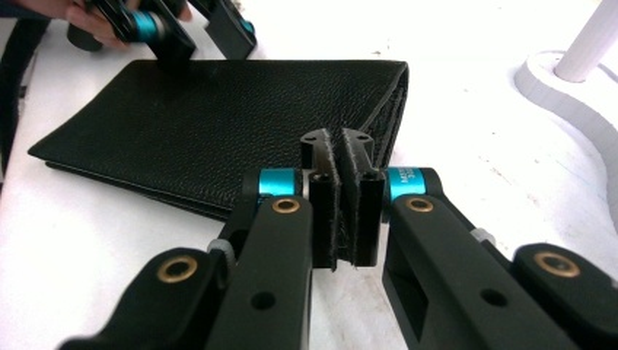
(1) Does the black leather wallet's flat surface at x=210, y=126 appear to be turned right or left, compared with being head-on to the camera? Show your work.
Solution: Normal (right, down, forward): x=-0.22, y=-0.58, z=-0.78
Result: left
